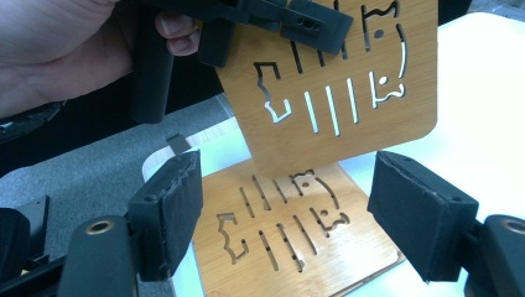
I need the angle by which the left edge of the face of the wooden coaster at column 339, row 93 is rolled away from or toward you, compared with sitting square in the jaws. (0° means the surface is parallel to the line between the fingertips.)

1 deg toward me

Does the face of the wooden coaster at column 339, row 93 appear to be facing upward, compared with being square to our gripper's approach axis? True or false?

false

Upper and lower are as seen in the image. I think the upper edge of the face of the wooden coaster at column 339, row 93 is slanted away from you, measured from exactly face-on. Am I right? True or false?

false

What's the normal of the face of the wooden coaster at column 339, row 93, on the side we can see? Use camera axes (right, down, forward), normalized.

x=0.01, y=0.53, z=-0.85

